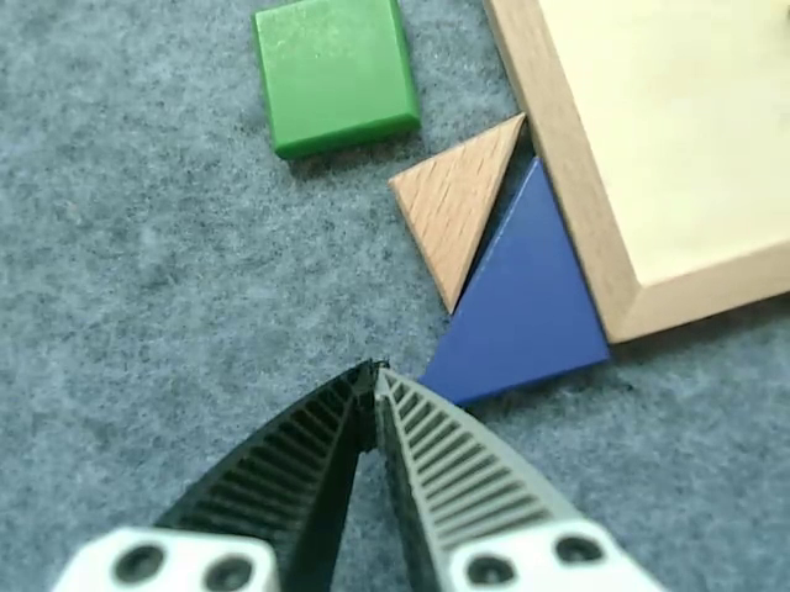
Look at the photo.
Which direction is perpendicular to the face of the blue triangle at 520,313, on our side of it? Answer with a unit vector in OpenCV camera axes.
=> [-0.11, -0.09, -0.99]
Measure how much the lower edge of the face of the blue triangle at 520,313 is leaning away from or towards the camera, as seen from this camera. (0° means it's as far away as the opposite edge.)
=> Towards the camera by 3°.
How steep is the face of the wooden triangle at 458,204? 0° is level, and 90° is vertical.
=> 1°.
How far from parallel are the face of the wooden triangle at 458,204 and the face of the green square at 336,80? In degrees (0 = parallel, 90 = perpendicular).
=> 2°.
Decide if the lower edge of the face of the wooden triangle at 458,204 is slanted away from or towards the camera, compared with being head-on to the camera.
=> Towards the camera.
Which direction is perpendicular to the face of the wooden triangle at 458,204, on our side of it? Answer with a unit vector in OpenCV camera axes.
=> [-0.12, -0.09, -0.99]
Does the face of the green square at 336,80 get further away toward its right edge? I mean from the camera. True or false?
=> False.
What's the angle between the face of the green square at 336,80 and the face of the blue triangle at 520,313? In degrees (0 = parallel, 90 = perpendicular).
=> 1°.
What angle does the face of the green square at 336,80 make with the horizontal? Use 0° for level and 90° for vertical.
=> 0°.
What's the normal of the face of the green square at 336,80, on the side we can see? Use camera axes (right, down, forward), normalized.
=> [-0.11, -0.06, -0.99]
